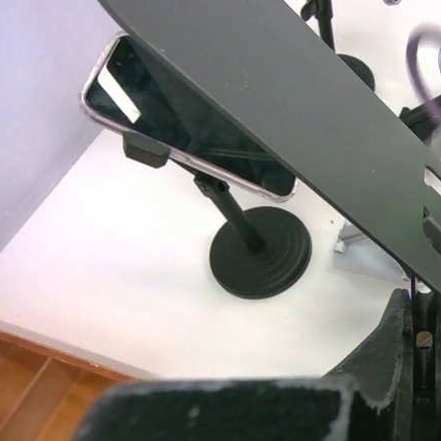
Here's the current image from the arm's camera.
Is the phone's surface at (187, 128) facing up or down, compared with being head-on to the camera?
up

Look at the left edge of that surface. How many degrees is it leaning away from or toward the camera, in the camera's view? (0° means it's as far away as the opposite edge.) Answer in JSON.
{"direction": "toward", "degrees": 13}

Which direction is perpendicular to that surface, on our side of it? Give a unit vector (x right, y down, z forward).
x=0.25, y=-0.20, z=-0.95

